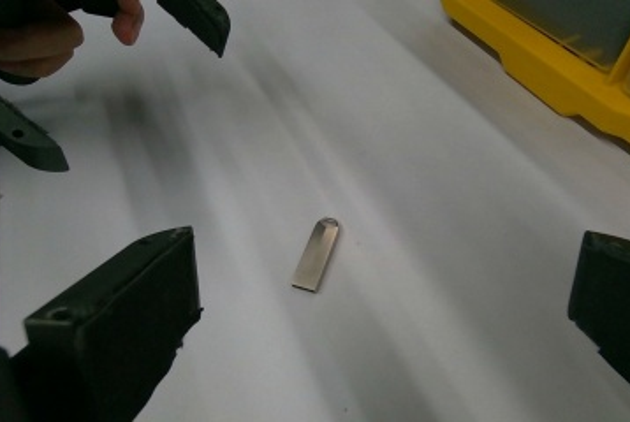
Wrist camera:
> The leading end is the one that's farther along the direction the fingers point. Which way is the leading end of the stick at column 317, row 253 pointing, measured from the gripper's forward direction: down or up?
up
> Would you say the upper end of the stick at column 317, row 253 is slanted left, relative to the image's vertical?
no
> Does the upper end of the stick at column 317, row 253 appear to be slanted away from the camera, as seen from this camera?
yes
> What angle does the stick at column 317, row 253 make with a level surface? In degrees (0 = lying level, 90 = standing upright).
0°
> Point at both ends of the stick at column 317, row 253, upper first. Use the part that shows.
column 332, row 218 and column 302, row 289
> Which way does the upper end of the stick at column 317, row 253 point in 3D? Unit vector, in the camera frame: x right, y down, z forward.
(0.36, -0.81, 0.46)
